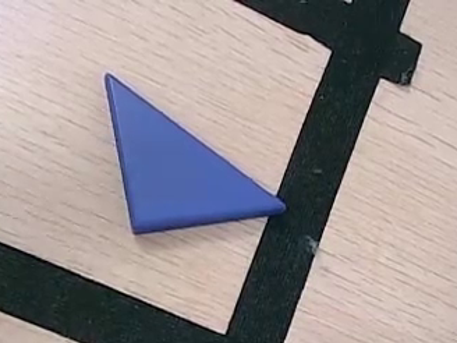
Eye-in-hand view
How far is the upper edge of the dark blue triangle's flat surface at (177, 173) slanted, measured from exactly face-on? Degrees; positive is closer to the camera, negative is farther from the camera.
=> -18
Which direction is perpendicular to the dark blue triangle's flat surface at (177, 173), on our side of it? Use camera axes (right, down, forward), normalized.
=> (0.14, -0.31, -0.94)
